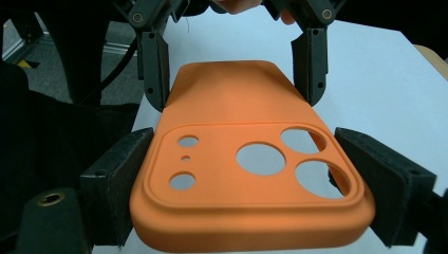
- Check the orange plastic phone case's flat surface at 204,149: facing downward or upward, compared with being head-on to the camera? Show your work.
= Normal (right, down, forward): (0.01, -0.81, -0.58)
Result: upward
